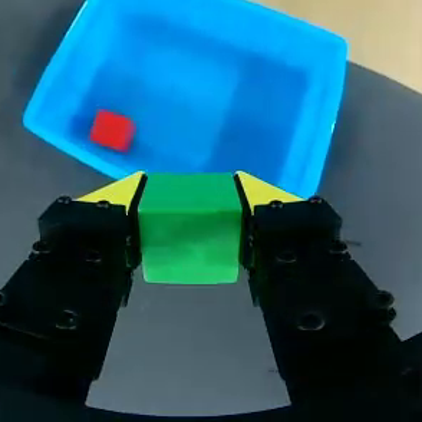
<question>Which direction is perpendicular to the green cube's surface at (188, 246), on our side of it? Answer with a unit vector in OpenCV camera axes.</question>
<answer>(0.08, 0.54, -0.84)</answer>
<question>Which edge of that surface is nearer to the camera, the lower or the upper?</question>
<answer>Upper</answer>
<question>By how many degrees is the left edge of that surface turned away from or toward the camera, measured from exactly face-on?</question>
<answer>1° toward</answer>
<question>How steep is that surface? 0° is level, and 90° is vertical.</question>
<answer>28°</answer>
